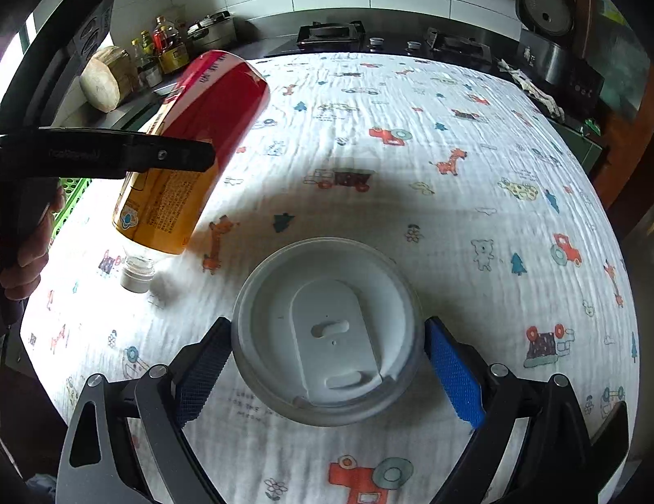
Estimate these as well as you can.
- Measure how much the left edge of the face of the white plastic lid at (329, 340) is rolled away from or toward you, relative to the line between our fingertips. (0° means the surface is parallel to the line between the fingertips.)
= 2 deg away from me
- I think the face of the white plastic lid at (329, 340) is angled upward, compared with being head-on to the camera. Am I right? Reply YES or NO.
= YES
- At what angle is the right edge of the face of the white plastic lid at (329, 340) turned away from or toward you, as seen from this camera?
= 1 deg toward me
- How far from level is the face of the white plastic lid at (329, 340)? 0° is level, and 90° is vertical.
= 4 deg
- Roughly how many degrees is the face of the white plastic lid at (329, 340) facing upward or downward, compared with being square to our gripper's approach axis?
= 45 deg upward
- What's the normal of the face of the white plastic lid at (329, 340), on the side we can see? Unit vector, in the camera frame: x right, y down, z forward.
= [-0.02, -0.50, -0.86]
